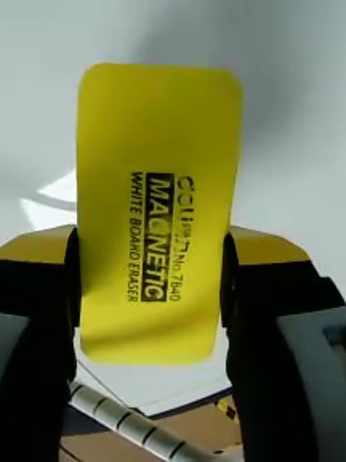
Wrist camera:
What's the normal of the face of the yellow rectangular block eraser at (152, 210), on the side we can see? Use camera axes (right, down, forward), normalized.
x=0.08, y=0.35, z=-0.93
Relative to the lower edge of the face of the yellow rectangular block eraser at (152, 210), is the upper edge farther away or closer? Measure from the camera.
Closer
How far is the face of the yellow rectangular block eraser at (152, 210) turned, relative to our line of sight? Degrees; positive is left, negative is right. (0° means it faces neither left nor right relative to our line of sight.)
-1
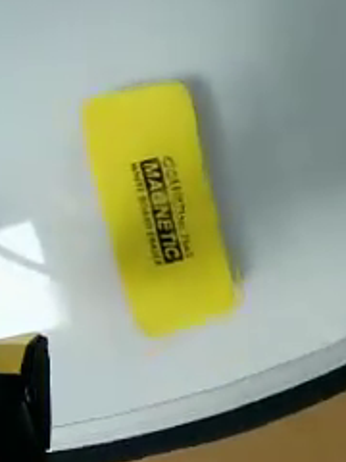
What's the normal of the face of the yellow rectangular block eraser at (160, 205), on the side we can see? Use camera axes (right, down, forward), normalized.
x=0.05, y=0.13, z=-0.99
